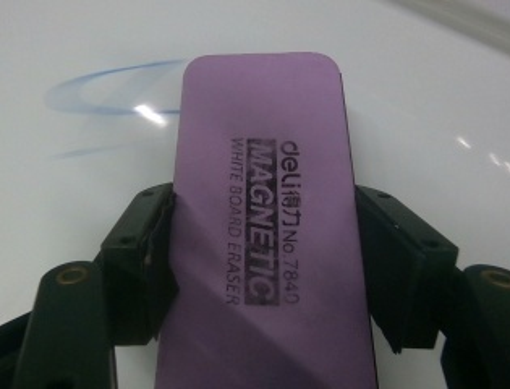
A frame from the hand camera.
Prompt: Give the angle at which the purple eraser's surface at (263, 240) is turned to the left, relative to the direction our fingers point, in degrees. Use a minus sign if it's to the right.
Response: 6

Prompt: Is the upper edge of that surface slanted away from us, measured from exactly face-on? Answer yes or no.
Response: Yes

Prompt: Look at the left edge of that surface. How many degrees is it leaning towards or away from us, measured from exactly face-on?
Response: 1 degree towards

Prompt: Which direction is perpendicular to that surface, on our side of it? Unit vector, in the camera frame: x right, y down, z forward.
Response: x=-0.01, y=-0.33, z=-0.95

